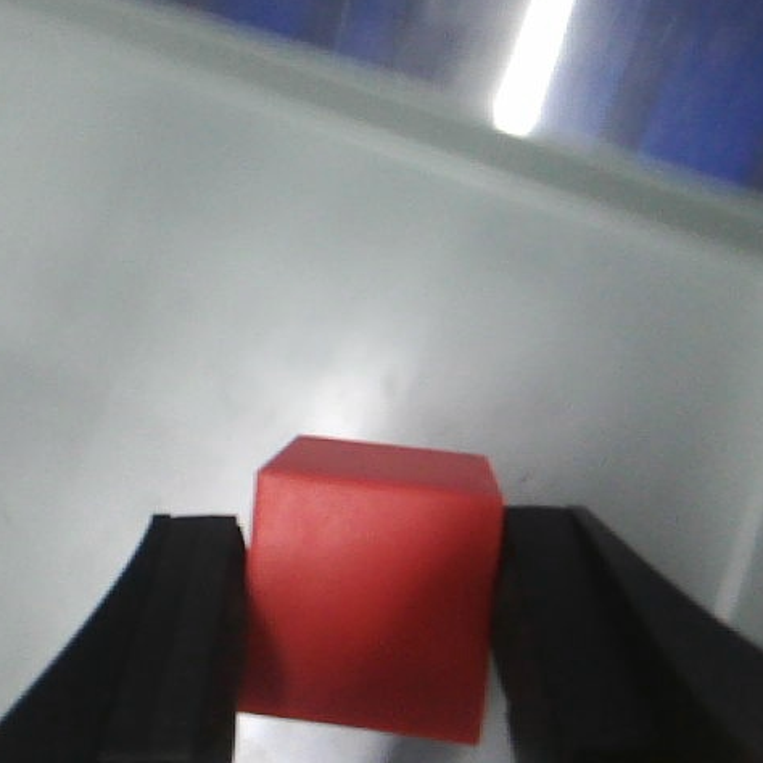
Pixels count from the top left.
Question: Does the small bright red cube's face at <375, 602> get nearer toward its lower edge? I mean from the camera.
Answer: No

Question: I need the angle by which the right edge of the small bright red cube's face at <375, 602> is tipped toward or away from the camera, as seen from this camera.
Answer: Toward by 4°

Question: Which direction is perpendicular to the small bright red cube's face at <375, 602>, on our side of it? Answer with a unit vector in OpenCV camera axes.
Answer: [-0.06, 0.10, -0.99]

